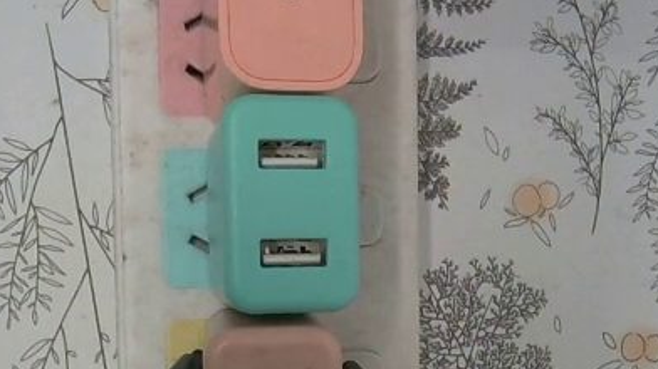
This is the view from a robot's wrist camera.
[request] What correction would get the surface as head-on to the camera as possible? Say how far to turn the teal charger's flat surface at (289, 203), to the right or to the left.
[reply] turn it 9 degrees left
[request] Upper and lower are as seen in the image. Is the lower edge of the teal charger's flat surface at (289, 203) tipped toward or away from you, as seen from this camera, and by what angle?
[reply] 6 degrees toward
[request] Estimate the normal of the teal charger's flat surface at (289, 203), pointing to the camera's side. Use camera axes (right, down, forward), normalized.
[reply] x=0.21, y=-0.12, z=-0.97
